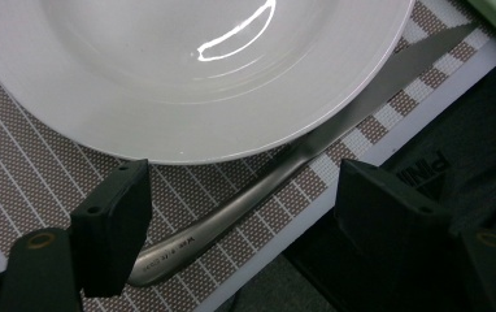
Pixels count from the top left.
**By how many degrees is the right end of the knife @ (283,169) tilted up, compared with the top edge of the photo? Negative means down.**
39

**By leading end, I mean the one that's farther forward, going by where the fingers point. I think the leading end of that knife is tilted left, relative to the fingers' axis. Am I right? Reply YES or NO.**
NO

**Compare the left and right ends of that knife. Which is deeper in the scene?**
right

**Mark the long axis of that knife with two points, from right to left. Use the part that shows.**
(467,18) and (133,291)

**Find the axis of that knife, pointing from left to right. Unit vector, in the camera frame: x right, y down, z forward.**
[0.77, -0.62, 0.16]

